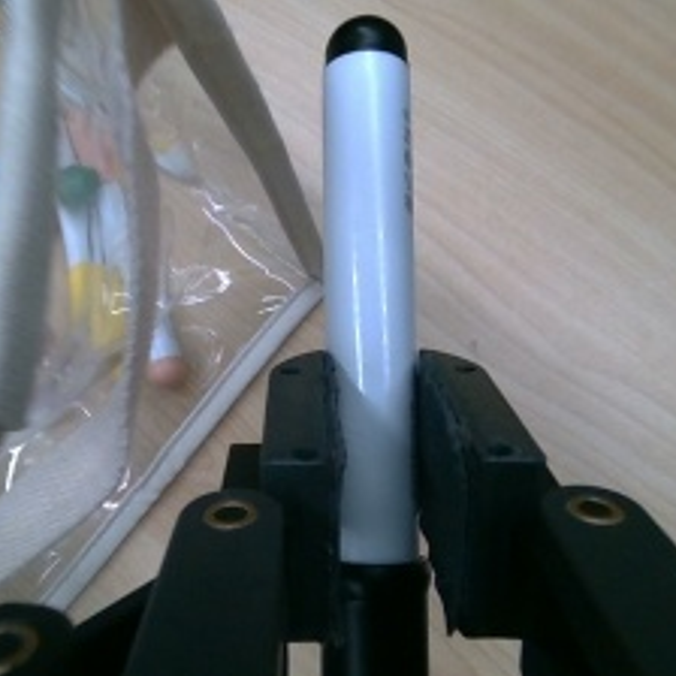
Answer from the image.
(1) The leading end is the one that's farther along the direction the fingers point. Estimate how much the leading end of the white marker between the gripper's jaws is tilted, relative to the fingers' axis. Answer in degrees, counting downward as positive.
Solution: -63
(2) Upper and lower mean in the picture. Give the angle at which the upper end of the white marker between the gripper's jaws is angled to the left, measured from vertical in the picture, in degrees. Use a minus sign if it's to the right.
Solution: 1
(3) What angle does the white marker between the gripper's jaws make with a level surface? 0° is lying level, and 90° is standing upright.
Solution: 5°
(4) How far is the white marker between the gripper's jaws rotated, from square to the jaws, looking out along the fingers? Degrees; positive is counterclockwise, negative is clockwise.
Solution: 0
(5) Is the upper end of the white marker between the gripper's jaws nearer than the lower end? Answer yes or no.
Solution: no
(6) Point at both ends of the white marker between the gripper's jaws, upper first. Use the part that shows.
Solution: 371,18 and 377,562
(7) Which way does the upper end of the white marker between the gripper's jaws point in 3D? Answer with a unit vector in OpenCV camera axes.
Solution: [0.00, -0.98, 0.18]
